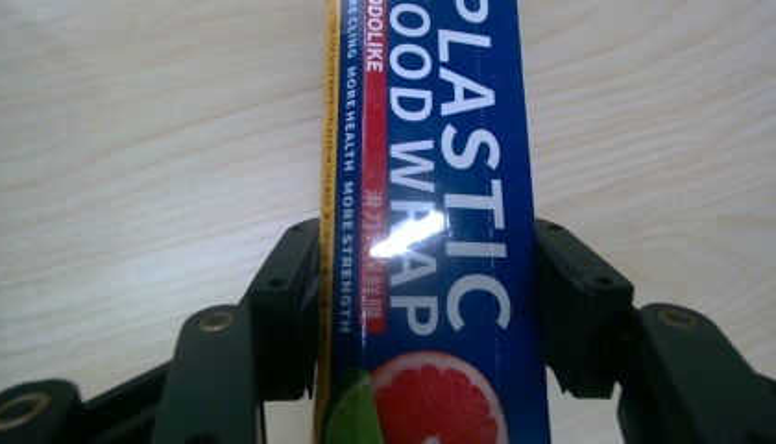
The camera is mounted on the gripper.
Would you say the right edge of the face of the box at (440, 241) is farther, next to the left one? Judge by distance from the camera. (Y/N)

Y

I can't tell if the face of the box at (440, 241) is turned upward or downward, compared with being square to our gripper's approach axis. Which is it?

upward

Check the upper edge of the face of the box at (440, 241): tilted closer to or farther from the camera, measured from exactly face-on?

farther from the camera

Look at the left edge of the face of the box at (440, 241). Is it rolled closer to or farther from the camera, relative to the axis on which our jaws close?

closer to the camera

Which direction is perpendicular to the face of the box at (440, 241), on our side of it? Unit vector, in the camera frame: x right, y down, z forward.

x=0.17, y=-0.26, z=-0.95

